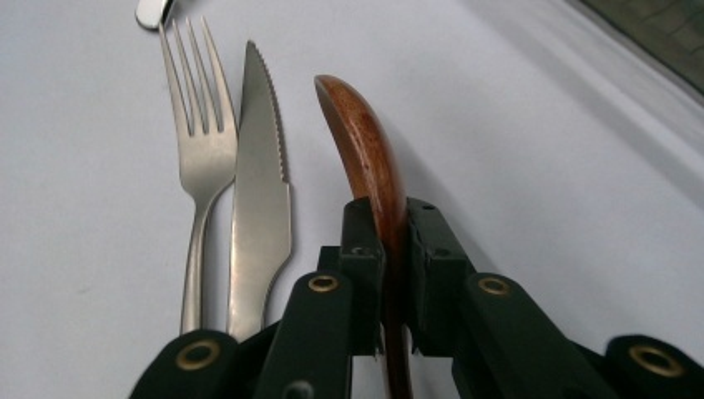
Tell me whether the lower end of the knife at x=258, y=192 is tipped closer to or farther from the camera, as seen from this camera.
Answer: closer to the camera
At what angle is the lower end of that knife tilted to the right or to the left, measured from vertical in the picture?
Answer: 1 degree to the left
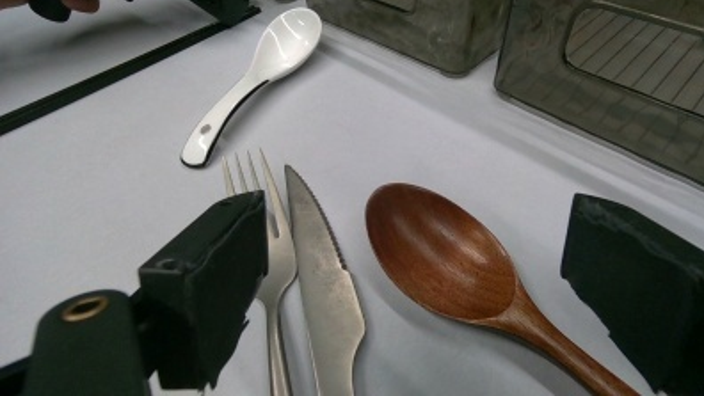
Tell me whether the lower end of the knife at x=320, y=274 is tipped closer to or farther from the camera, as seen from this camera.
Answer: closer to the camera
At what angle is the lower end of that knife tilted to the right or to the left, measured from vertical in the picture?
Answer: 14 degrees to the right
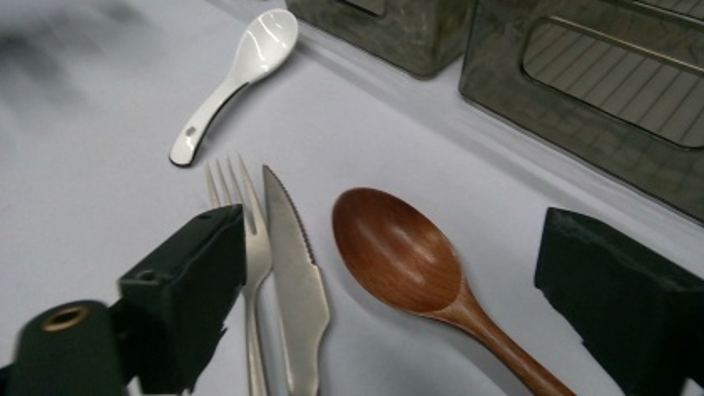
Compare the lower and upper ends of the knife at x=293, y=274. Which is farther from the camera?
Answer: the upper end
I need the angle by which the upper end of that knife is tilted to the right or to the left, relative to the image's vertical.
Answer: 9 degrees to the left
